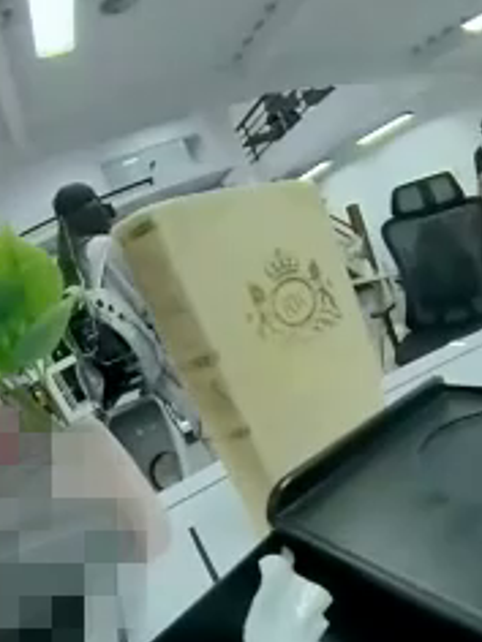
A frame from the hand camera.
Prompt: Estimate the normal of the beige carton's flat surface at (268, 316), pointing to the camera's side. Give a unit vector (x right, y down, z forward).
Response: x=0.62, y=-0.23, z=-0.75

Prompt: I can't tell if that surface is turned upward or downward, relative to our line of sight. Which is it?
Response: Upward

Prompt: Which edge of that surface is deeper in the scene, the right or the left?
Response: The right edge

